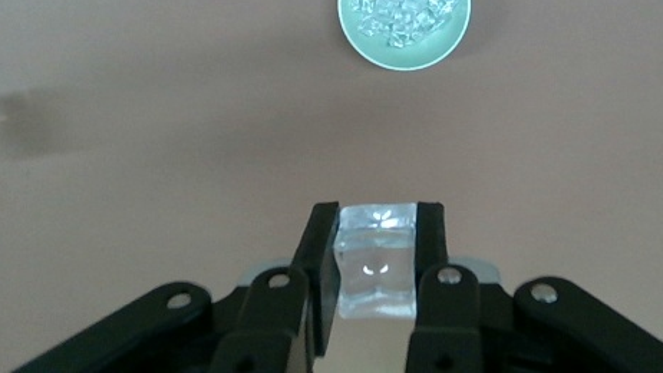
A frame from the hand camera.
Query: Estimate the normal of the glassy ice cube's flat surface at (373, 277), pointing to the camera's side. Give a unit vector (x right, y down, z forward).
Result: (-0.36, 0.27, -0.89)
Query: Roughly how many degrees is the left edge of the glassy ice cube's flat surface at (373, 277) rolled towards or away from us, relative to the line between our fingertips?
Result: 14 degrees away
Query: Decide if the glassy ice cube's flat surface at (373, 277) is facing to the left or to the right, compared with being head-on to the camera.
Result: left
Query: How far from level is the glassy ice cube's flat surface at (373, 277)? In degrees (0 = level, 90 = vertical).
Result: 15 degrees
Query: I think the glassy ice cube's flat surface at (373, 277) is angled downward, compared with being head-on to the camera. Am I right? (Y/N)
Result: Y
